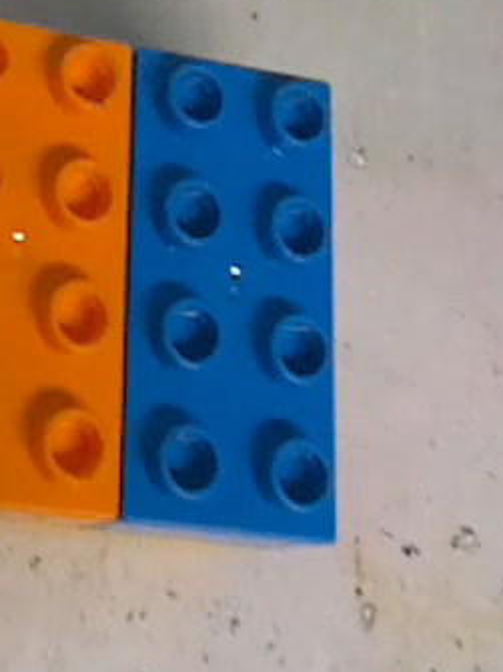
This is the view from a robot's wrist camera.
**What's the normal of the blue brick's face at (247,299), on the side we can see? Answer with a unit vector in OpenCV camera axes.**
(0.45, -0.15, -0.88)

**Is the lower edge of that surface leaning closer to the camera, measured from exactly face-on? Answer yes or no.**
yes

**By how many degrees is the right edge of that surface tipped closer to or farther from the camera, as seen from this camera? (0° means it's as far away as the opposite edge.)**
farther from the camera by 27 deg

